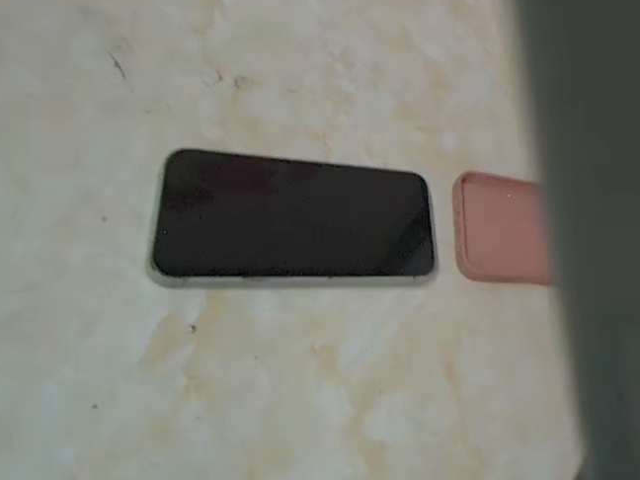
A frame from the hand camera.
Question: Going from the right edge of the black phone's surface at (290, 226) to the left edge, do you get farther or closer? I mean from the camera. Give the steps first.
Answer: Normal (right, down, forward): (0.34, -0.44, -0.83)
Result: closer

